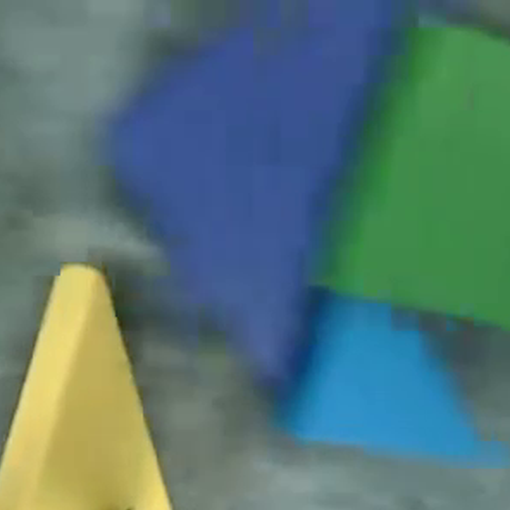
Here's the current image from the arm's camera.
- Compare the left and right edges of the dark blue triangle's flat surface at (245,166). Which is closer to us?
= the left edge
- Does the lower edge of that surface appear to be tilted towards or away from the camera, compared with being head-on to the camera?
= away from the camera
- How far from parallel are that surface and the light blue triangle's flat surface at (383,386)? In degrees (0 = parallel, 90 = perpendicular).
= 5°
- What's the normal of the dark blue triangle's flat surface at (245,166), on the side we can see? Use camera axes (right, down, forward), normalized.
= x=0.33, y=0.27, z=-0.90
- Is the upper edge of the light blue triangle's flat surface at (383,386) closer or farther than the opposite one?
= closer
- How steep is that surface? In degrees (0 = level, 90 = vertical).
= 4°
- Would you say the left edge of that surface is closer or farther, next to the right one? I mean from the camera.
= closer
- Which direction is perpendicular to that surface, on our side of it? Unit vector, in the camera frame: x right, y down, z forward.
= x=0.40, y=0.26, z=-0.88
